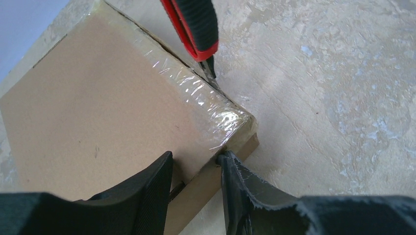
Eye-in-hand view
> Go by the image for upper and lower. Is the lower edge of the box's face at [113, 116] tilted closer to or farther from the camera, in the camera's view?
closer to the camera
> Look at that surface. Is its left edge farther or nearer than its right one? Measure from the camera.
farther
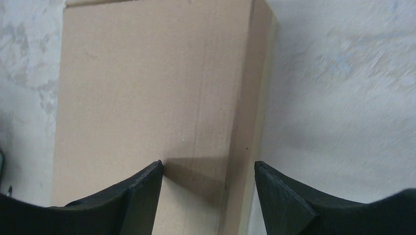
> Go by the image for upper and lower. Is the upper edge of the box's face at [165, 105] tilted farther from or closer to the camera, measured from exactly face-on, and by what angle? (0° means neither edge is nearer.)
3 degrees farther from the camera
